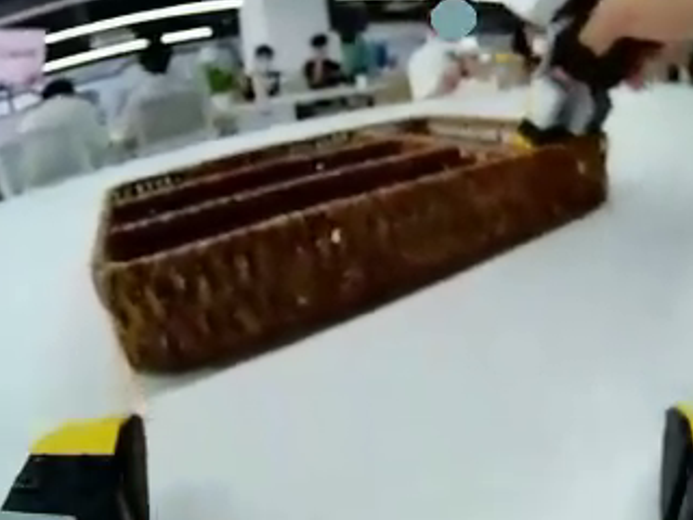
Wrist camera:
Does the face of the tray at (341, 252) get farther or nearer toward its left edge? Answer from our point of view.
nearer
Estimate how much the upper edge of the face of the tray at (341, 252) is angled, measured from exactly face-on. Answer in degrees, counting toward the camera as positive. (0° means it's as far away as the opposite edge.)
15
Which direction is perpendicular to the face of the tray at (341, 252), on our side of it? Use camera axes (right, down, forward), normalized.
(0.46, 0.25, -0.85)
